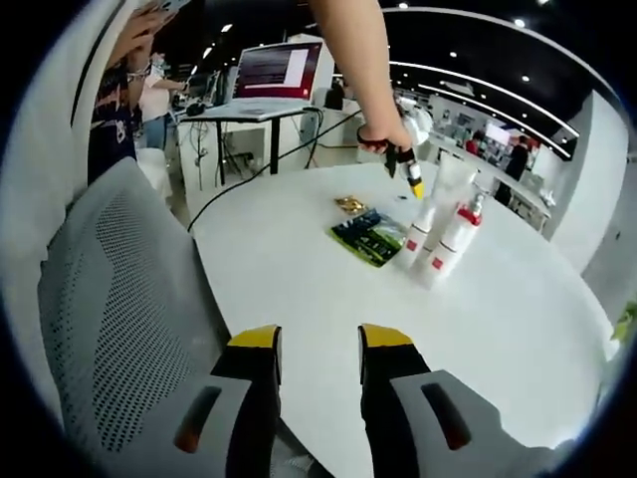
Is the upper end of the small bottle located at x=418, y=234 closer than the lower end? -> yes
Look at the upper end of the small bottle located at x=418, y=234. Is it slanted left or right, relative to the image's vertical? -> right
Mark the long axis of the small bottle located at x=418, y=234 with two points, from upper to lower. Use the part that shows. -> x=433, y=200 and x=401, y=267
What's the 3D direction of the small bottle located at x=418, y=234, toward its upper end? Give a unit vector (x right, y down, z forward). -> x=0.19, y=-0.81, z=-0.56
